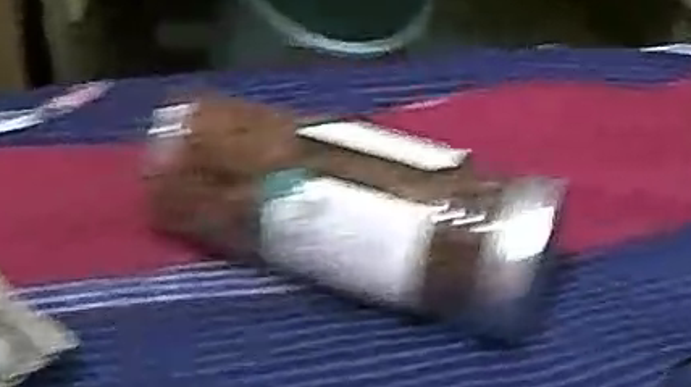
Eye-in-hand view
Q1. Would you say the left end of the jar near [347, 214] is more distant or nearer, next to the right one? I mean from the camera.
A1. More distant

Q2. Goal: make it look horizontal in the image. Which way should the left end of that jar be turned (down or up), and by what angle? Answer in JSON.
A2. {"turn": "down", "degrees": 17}

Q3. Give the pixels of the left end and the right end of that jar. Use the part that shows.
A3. [143, 148] and [551, 277]

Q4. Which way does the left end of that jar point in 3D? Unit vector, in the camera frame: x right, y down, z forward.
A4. (-0.89, -0.28, 0.36)

